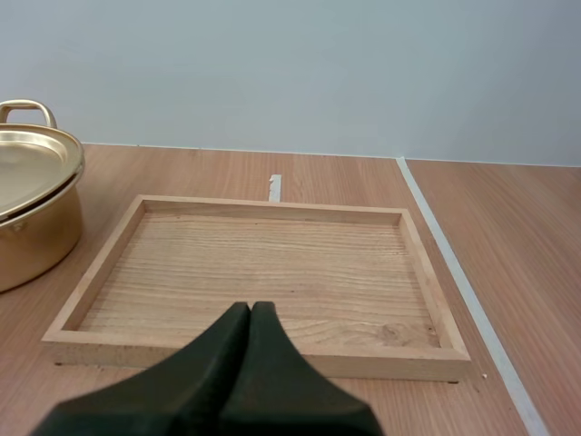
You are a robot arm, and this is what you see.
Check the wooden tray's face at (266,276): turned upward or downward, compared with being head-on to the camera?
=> Upward
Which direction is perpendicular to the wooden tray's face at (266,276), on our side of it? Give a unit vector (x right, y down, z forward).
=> [0.05, -0.79, -0.61]
